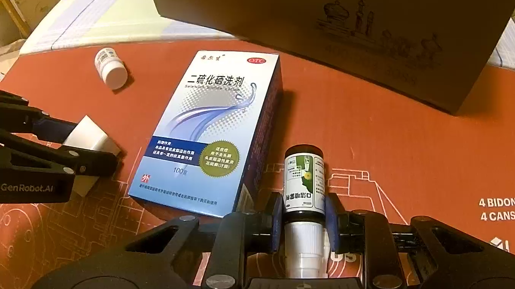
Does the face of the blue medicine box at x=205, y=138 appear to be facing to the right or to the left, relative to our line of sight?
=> Left.
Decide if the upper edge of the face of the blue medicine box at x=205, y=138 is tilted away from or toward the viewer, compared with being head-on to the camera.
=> Away.
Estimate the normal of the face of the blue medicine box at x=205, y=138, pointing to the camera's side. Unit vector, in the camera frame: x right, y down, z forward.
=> [-0.15, -0.53, -0.84]
